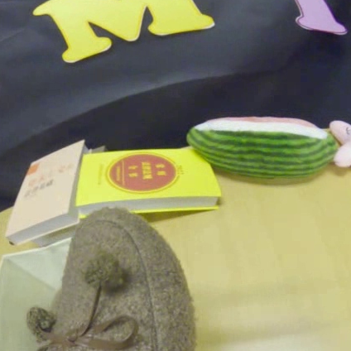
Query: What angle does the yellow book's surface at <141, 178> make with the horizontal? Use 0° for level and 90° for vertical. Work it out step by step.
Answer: Normal (right, down, forward): [0.11, -0.78, -0.62]
Up: [-0.25, -0.74, -0.62]
Result: 21°.
